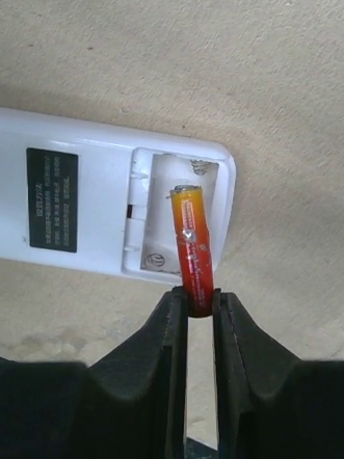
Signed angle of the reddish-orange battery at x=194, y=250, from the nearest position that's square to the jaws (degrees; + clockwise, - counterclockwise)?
-10
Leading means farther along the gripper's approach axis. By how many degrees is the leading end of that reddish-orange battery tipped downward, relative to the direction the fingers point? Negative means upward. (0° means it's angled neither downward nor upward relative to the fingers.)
-50
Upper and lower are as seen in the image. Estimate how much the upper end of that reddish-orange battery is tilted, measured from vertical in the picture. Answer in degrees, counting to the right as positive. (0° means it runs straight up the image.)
-8
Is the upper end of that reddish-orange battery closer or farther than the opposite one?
Closer.
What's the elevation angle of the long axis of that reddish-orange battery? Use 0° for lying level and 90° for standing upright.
18 deg.
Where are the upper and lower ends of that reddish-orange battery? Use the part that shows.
x=185, y=185 and x=204, y=316
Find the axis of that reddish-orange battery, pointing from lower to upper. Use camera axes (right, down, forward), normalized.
(-0.15, -0.98, -0.12)
